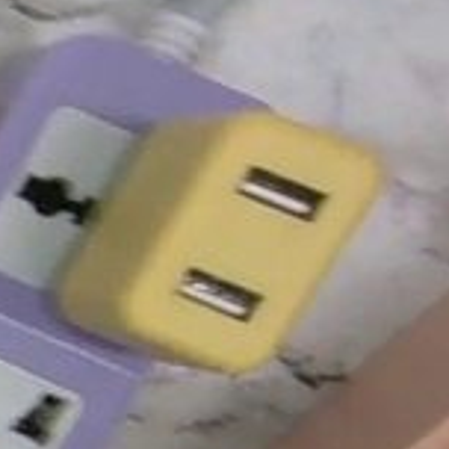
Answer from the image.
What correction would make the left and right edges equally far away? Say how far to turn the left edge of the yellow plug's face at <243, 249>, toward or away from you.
Turn it away from me by 21 degrees.

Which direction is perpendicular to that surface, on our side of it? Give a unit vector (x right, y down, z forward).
[0.34, 0.01, -0.94]

